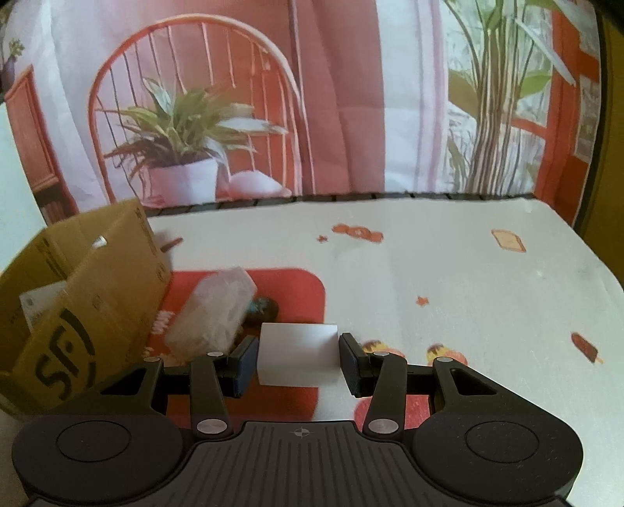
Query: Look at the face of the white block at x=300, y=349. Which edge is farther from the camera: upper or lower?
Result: upper
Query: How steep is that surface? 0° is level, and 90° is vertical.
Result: 17 deg
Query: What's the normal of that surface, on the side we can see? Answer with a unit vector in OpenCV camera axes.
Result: x=0.03, y=-0.64, z=-0.77
